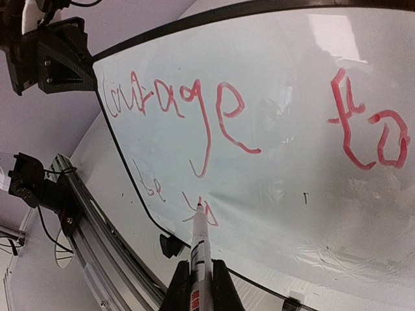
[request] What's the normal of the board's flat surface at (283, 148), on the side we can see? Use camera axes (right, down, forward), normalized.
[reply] [-0.61, 0.52, -0.60]
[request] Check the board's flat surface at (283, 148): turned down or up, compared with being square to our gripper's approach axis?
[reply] Down.
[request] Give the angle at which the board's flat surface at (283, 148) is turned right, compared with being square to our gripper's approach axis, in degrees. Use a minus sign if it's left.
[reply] -40
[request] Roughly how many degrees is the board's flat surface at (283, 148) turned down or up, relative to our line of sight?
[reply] 32 degrees down.
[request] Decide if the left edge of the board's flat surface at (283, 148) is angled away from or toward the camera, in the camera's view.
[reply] Away from the camera.
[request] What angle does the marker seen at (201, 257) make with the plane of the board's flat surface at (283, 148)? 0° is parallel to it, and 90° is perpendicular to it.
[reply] 46 degrees.
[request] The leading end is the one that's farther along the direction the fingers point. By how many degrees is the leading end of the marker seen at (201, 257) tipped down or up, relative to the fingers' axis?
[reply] 8 degrees down.
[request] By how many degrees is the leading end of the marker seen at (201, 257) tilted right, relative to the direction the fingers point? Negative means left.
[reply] 0
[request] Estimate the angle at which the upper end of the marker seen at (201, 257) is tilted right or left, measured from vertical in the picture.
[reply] 0 degrees.
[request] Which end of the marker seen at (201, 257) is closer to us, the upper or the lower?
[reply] The lower end.
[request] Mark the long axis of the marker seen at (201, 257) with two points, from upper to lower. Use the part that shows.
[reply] (201, 203) and (201, 310)
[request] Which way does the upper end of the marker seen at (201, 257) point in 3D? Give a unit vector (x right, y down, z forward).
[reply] [-0.03, -0.31, 0.95]
